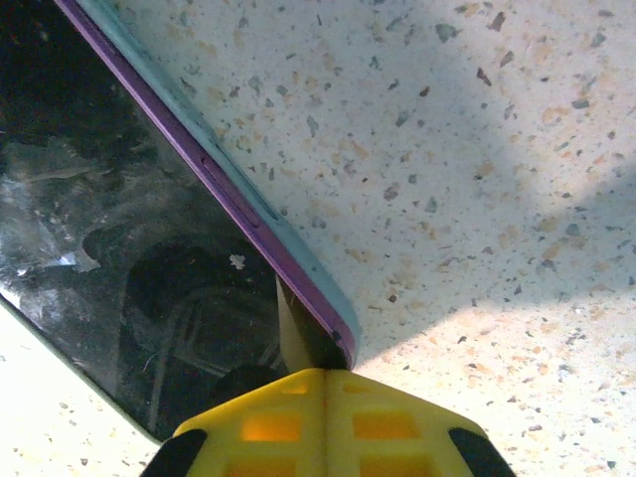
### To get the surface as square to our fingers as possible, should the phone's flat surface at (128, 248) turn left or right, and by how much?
turn it 5° right

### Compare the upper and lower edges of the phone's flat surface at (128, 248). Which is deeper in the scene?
the lower edge

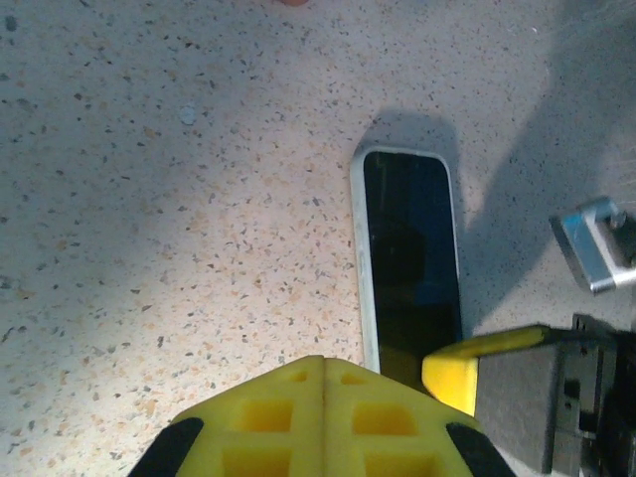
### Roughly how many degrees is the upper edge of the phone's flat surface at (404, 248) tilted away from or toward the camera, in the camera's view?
1° away from the camera

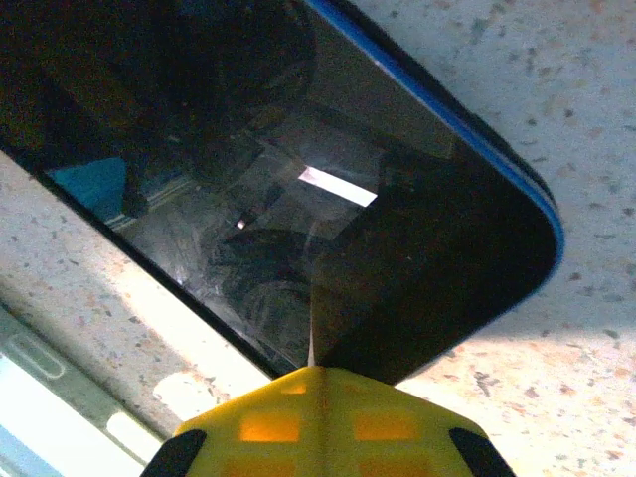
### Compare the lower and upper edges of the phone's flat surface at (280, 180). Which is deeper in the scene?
the lower edge

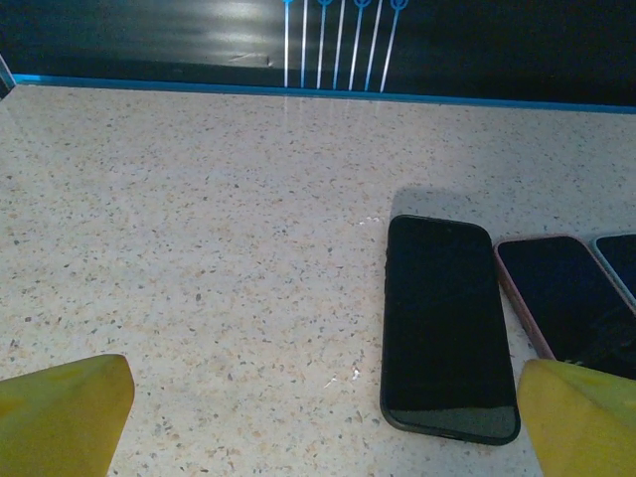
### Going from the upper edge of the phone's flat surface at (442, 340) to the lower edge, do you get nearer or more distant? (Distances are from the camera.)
nearer

